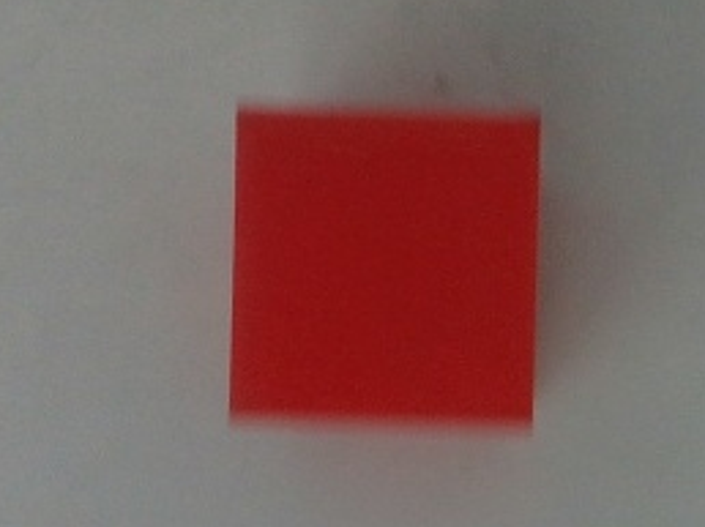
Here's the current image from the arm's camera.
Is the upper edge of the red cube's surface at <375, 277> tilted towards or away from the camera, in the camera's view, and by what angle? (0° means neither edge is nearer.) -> 6° away.
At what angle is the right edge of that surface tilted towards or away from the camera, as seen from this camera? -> 3° towards.
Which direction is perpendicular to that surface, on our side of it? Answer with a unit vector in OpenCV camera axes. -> x=-0.07, y=-0.11, z=-0.99
